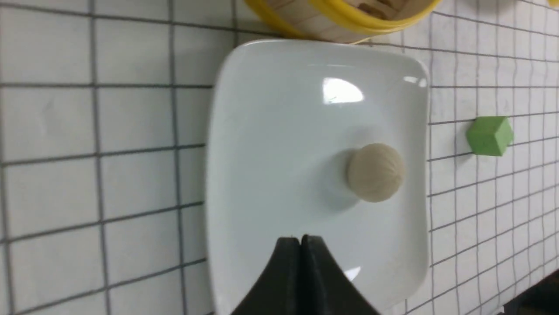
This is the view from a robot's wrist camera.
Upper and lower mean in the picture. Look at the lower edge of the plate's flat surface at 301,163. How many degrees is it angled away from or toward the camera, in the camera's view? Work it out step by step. Normal (right, down, forward): [0.57, 0.05, -0.82]
Result: 4 degrees away from the camera.
